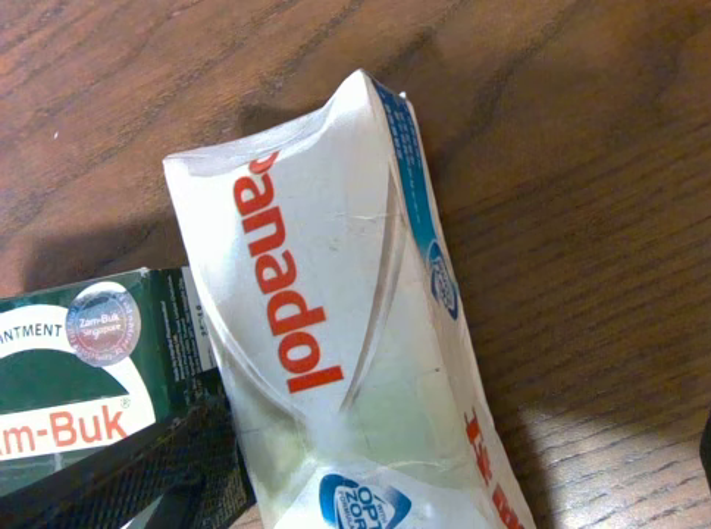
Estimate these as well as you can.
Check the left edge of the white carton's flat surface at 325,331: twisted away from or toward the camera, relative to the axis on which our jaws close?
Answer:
away
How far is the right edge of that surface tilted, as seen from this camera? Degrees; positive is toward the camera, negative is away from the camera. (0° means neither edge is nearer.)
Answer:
26
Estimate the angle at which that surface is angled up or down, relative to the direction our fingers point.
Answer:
23° up
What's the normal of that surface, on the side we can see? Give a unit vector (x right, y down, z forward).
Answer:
(-0.38, 0.03, -0.92)
